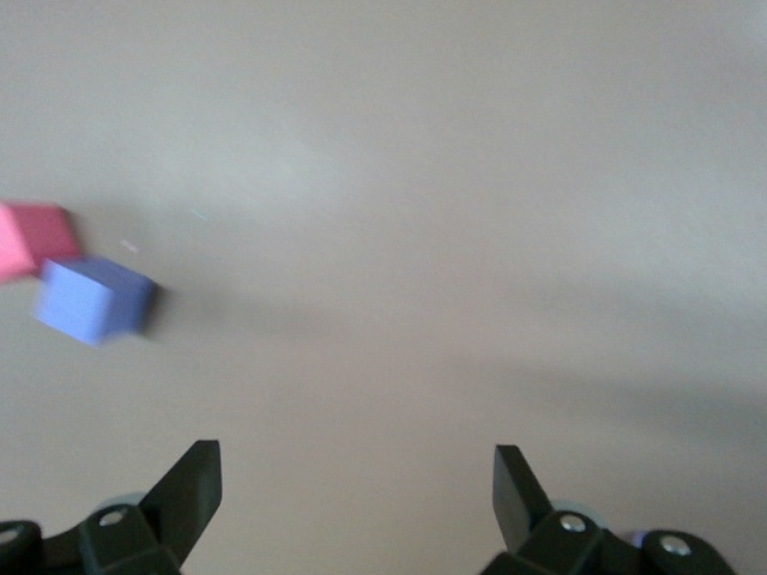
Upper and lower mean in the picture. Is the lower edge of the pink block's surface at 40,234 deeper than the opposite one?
no
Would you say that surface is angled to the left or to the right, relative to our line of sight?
right
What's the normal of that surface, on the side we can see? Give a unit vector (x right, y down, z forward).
(0.93, -0.32, -0.19)
